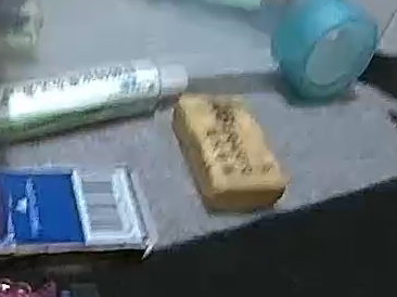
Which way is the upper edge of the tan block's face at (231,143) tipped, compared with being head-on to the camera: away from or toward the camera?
Away.
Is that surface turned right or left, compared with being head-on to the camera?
Right.
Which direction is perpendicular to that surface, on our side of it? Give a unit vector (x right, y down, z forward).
(0.25, -0.71, -0.66)
